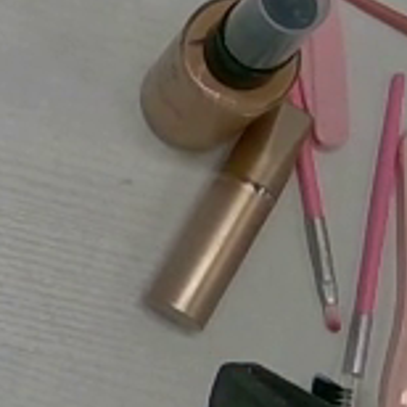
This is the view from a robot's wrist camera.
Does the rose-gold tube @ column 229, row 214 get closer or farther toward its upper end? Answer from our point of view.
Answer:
Farther
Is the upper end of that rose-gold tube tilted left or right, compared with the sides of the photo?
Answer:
Right
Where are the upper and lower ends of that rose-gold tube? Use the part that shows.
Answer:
column 293, row 106 and column 168, row 318
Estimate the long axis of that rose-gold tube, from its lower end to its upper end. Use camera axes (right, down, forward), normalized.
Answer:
[0.48, -0.84, 0.26]
